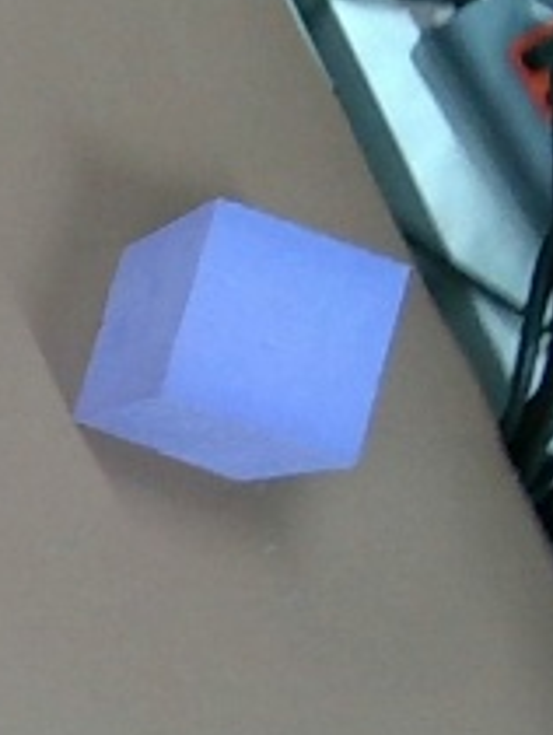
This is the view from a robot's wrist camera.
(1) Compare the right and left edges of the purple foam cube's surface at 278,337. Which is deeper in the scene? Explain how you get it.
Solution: Normal (right, down, forward): [0.50, -0.13, -0.86]
Result: The right edge
